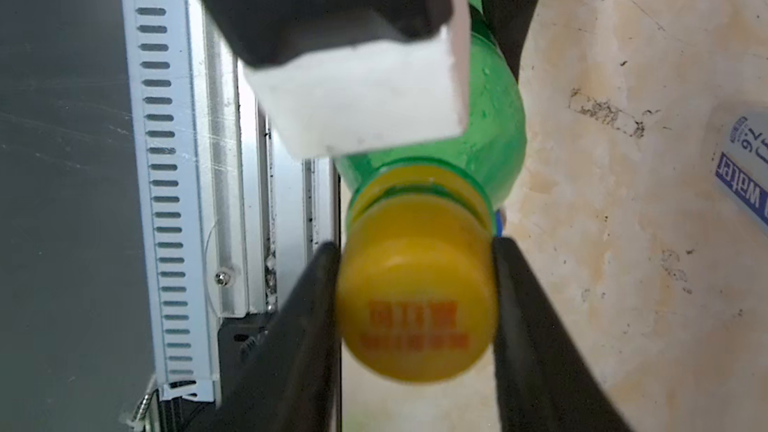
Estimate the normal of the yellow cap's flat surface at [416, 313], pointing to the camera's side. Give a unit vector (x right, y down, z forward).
(-0.09, 0.60, -0.79)
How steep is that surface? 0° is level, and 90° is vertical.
4 deg
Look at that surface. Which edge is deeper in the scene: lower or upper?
the lower edge
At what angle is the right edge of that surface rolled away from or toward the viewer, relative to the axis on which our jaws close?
toward the viewer by 1 deg
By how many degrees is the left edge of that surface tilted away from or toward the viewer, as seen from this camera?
away from the viewer by 3 deg
